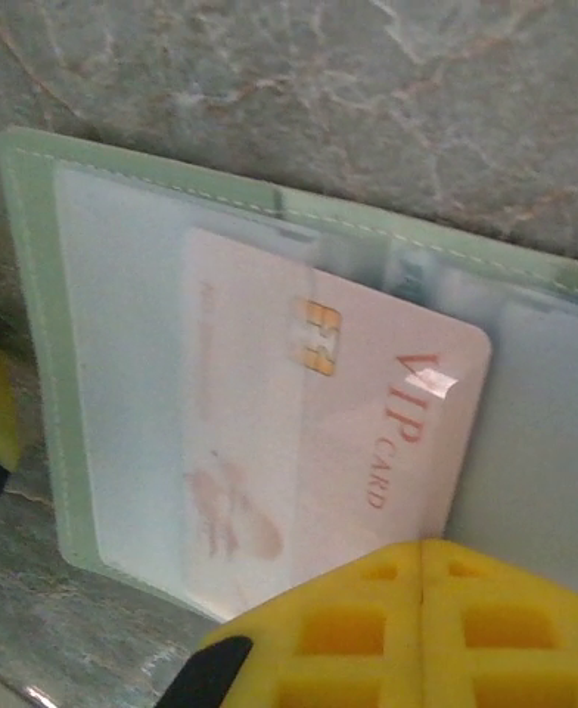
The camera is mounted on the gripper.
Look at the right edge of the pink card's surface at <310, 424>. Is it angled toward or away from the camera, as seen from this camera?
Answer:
toward the camera
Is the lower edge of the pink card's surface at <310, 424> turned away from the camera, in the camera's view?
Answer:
yes
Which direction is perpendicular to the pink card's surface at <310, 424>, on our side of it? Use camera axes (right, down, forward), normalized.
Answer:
x=-0.59, y=0.34, z=-0.73
